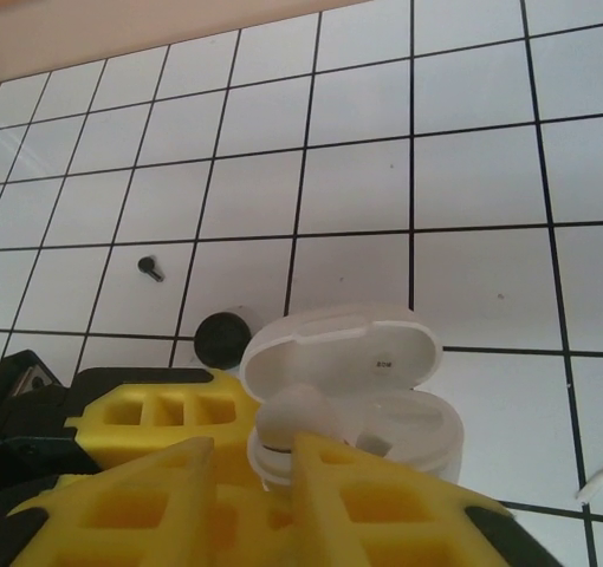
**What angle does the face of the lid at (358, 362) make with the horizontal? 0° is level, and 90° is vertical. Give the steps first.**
Normal (right, down, forward): x=0.02, y=0.56, z=-0.83
Up: x=-0.23, y=-0.41, z=-0.88
Result: 60 degrees

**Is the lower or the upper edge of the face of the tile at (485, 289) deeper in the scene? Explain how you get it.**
Normal (right, down, forward): x=-0.23, y=-0.41, z=-0.88
Result: the upper edge

